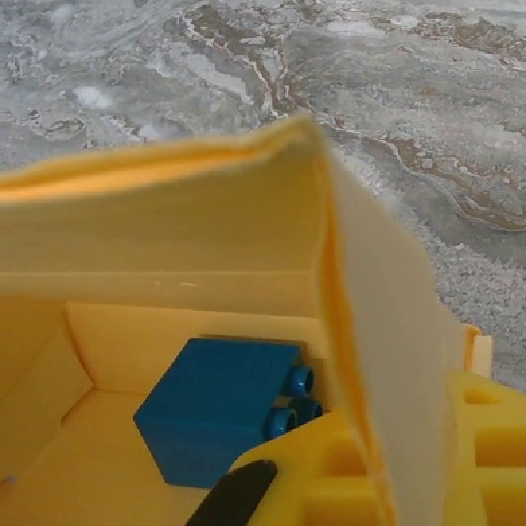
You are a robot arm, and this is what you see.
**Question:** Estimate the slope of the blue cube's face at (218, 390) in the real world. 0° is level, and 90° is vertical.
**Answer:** 10 degrees

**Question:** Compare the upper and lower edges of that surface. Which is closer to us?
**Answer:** the lower edge

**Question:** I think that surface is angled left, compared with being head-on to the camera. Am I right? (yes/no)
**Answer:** yes

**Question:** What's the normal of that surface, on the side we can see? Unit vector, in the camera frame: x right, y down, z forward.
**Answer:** [-0.28, -0.65, -0.71]

